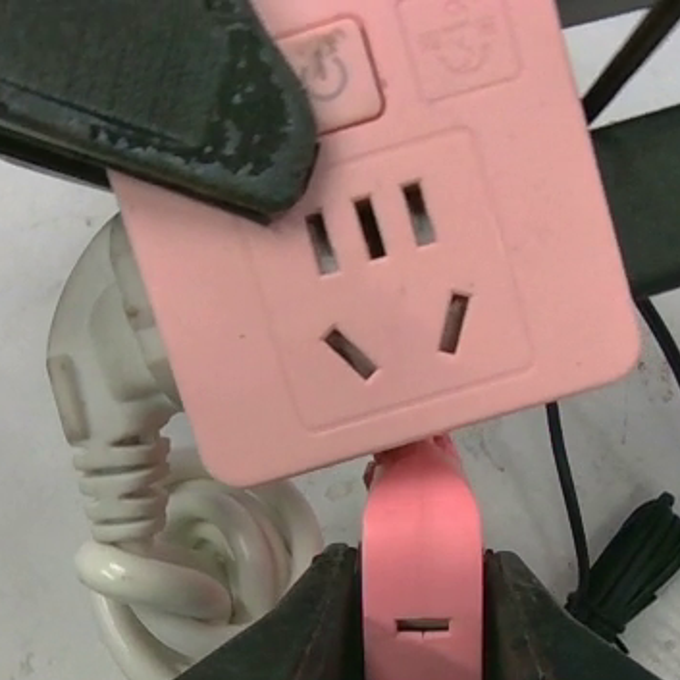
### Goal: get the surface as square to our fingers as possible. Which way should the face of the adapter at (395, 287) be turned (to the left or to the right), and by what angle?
Turn it 1° left.

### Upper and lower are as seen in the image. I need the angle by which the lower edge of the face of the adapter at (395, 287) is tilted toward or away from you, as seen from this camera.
0°.

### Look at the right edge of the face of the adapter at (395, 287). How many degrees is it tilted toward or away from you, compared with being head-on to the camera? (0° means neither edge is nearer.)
2° toward.

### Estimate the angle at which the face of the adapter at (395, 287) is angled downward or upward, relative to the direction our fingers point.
38° up.

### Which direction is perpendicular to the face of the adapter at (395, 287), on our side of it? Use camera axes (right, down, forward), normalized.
(-0.09, 0.06, -0.99)

